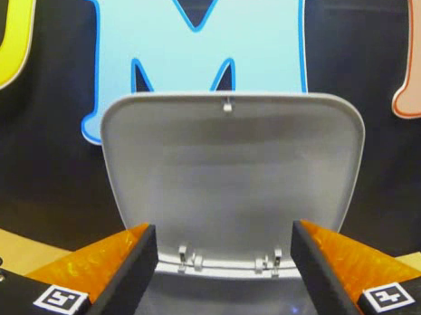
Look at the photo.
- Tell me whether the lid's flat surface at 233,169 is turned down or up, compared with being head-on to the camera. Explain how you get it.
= Normal (right, down, forward): x=-0.11, y=0.52, z=-0.85
Result: down
